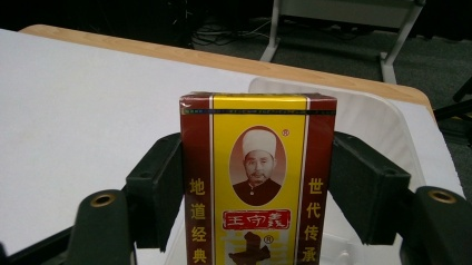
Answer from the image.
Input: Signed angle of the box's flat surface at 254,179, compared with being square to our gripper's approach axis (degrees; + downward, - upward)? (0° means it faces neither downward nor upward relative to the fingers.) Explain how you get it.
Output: Normal (right, down, forward): x=0.01, y=0.23, z=-0.97
Fingers: x=-0.01, y=-0.31, z=0.95
Result: -5
